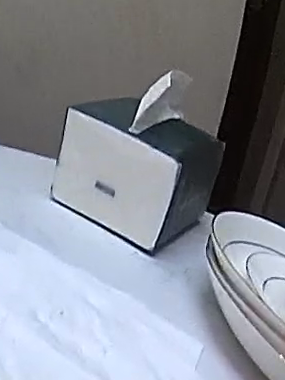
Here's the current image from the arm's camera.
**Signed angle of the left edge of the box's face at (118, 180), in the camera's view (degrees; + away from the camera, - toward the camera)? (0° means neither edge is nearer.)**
21

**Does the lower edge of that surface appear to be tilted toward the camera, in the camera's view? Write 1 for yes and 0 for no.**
0

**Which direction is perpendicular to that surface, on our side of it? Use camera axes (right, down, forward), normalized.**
[-0.33, 0.18, -0.93]

